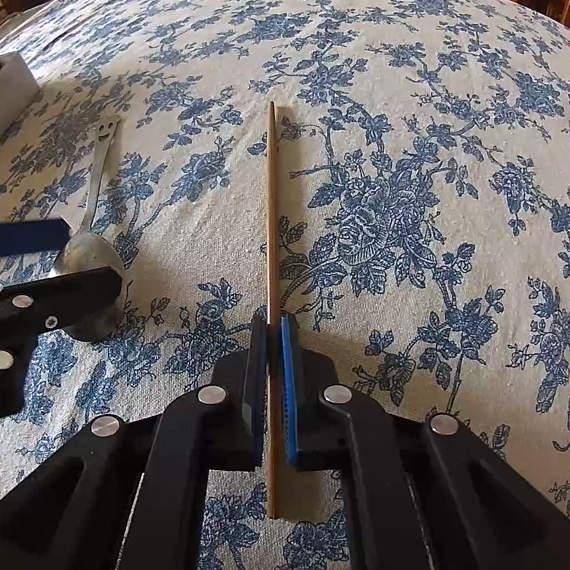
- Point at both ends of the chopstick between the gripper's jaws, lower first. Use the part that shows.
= (275,518) and (271,101)
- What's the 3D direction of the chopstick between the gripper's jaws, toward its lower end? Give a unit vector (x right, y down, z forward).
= (0.02, 0.92, -0.38)
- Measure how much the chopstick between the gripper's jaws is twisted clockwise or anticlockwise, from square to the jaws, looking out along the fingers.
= 1 degree anticlockwise
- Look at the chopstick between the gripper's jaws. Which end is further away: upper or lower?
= the upper end
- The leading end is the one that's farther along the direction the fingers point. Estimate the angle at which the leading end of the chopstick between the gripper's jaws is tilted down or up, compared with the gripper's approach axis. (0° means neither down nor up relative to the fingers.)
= 46 degrees up
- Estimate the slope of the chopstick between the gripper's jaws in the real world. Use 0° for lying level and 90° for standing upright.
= 0 degrees
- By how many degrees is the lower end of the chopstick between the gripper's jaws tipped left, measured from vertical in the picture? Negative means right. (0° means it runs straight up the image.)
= -1
